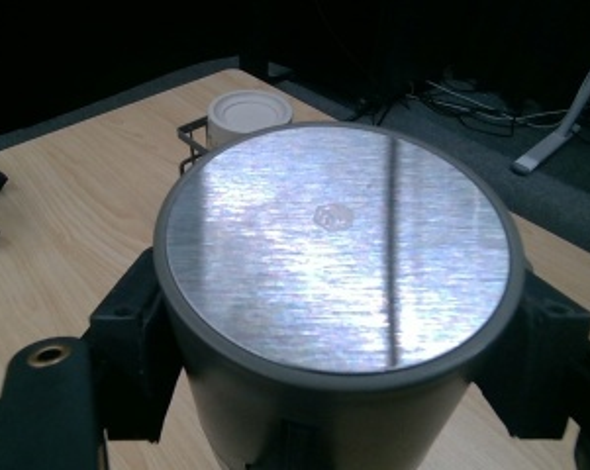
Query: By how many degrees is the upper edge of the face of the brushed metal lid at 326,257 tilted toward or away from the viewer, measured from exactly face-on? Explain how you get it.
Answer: Normal (right, down, forward): x=0.05, y=-0.67, z=-0.74
Result: Away by 39°
